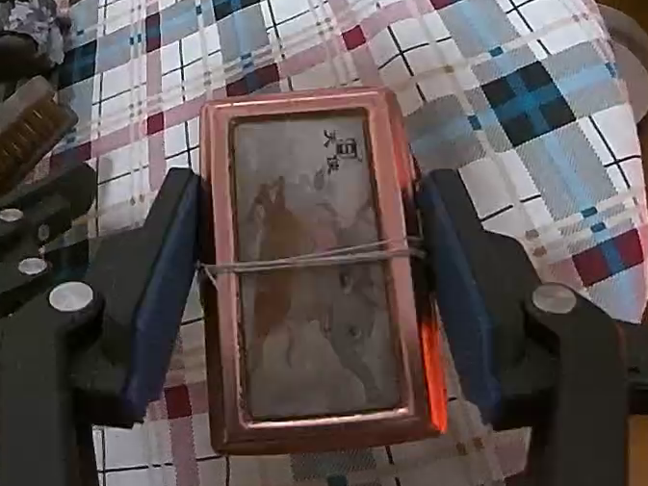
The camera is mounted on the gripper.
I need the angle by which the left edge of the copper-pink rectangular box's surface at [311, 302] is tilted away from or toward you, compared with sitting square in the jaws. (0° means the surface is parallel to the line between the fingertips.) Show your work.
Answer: Normal (right, down, forward): x=-0.02, y=-0.20, z=-0.98
Line between the fingertips: x=1.00, y=0.00, z=0.03
Result: 3 deg away
